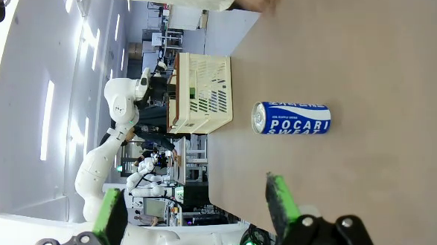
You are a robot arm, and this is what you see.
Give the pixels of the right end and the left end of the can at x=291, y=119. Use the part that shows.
x=330, y=120 and x=251, y=118
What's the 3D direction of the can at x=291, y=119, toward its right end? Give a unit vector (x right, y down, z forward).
(0.97, 0.03, 0.23)
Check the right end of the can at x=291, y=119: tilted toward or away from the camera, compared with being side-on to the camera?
away
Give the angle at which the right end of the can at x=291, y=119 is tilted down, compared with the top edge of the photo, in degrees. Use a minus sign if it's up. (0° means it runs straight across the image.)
2
